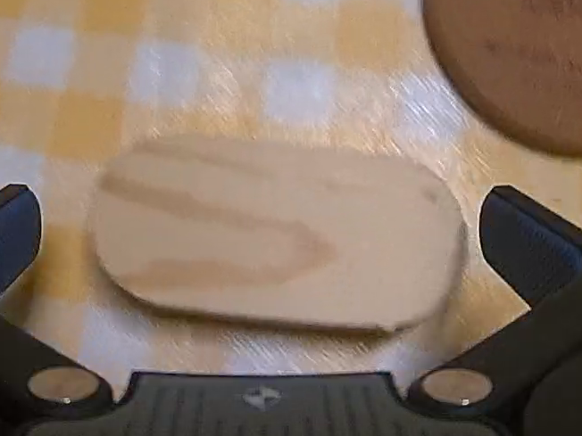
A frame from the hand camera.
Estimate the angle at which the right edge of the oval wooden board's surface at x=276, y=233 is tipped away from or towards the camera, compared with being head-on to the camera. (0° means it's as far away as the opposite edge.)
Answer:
away by 1 deg
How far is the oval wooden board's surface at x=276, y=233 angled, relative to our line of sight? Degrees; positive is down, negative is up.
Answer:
-7
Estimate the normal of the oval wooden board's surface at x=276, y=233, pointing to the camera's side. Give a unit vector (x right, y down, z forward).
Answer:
(0.04, -0.15, -0.99)
